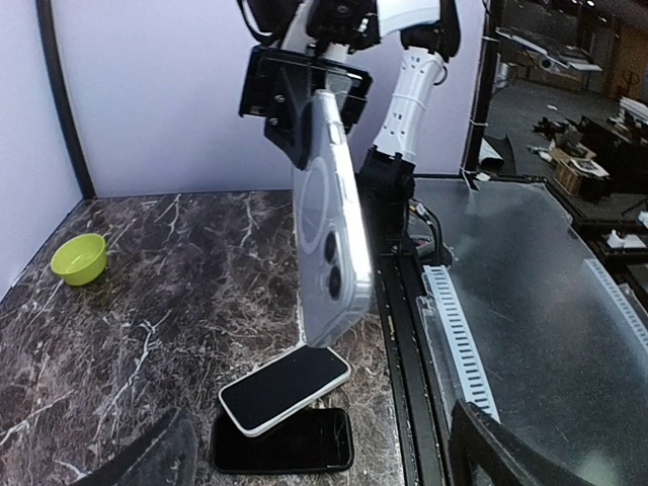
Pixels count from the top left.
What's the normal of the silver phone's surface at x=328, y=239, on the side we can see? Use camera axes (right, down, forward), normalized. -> (-0.93, -0.12, -0.35)
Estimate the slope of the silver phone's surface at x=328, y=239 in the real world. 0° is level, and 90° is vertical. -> 72°
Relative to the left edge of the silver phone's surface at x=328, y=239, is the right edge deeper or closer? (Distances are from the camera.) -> closer
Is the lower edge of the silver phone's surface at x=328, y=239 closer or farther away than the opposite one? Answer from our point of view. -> closer
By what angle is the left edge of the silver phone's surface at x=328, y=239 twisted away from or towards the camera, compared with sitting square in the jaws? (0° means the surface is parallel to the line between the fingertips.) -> 68° away
